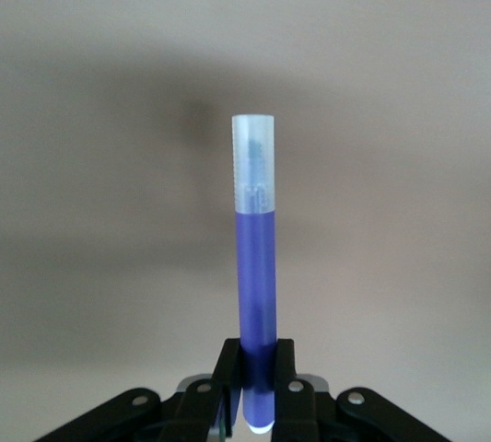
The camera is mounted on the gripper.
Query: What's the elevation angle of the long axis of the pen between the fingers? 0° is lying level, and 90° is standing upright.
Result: 20 degrees
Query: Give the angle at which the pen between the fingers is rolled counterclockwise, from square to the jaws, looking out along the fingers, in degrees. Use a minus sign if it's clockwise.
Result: 0
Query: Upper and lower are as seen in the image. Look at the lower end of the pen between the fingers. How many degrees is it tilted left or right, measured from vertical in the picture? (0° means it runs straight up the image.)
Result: right by 2 degrees
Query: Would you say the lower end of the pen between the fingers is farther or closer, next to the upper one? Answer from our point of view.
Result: farther
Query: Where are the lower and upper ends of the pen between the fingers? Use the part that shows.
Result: [261, 433] and [252, 115]
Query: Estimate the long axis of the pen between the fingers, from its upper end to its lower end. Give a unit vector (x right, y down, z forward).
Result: (0.03, 0.98, 0.18)
